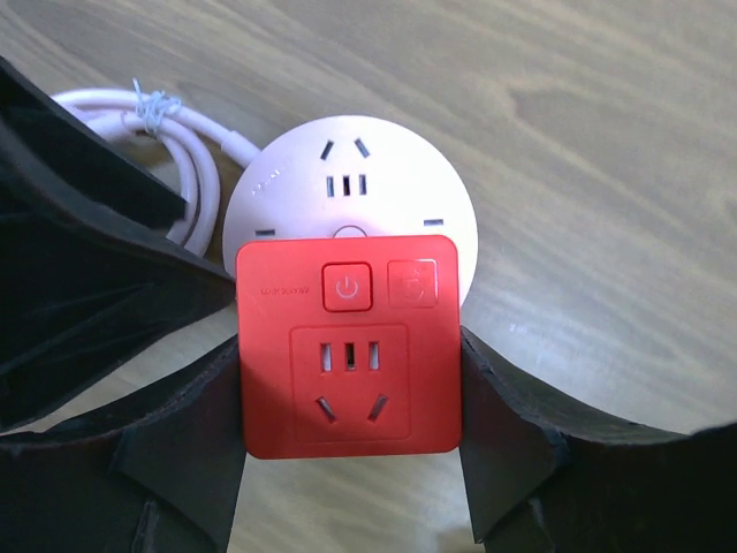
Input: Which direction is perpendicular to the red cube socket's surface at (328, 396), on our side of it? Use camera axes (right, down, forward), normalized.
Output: [-0.03, 0.01, -1.00]
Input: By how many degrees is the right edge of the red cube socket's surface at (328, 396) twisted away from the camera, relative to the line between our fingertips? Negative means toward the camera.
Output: -1
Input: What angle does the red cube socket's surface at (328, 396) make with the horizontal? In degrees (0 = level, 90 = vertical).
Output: 2°.
